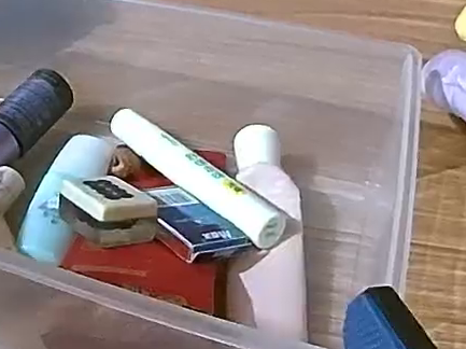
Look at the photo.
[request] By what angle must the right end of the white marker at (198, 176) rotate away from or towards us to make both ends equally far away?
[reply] turn it away from us by 40°
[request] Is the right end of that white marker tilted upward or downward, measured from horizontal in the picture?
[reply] down
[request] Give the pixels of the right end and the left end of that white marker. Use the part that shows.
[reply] (282, 237) and (113, 115)
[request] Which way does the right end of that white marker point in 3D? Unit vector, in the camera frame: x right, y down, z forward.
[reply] [0.66, 0.45, -0.60]
